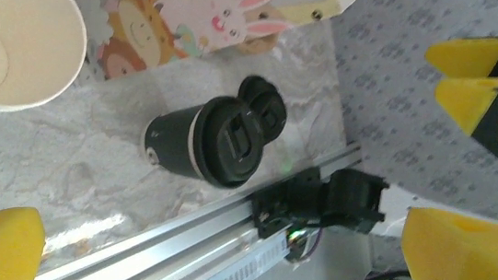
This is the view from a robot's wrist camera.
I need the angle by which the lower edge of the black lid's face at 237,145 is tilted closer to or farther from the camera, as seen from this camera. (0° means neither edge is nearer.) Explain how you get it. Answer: Normal (right, down, forward): [0.79, 0.04, -0.61]
Result: farther by 4°
